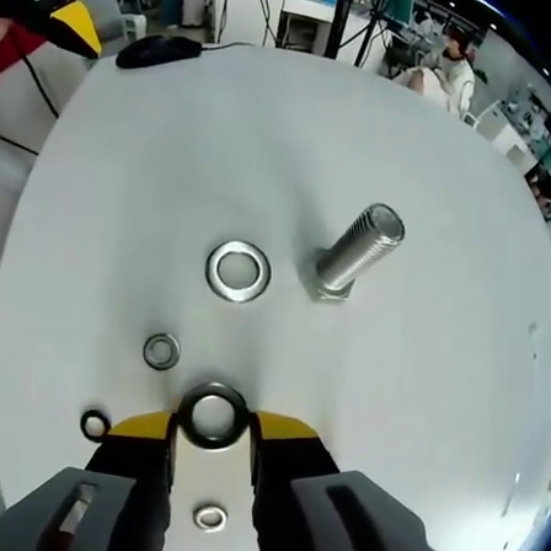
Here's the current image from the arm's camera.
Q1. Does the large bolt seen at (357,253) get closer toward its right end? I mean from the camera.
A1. Yes

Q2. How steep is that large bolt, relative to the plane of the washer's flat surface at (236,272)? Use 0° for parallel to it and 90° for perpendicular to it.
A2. 86 degrees

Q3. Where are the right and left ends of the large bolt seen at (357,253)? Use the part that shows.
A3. (395,213) and (315,291)

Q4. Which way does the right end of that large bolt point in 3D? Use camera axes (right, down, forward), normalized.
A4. (0.27, -0.41, -0.87)

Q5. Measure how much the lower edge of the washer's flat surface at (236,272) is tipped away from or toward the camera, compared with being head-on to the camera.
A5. 21 degrees toward

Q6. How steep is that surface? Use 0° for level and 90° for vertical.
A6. 0 degrees

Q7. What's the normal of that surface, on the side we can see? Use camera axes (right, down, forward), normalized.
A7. (0.25, -0.35, -0.90)

